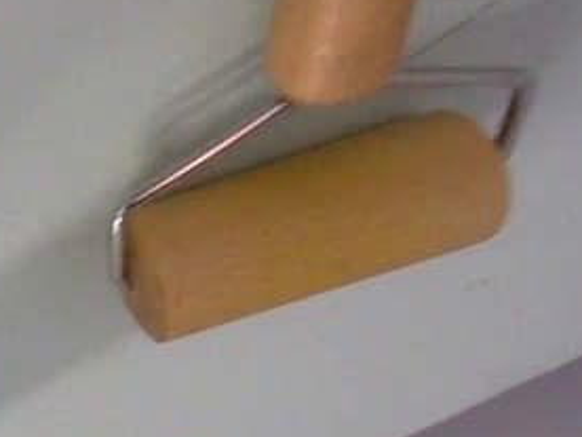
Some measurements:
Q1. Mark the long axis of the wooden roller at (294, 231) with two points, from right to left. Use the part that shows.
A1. (504, 163) and (122, 287)

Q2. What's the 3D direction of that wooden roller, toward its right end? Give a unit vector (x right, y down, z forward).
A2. (0.84, -0.29, 0.46)

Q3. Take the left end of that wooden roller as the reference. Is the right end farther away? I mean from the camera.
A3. yes

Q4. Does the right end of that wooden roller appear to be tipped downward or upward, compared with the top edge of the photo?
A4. up

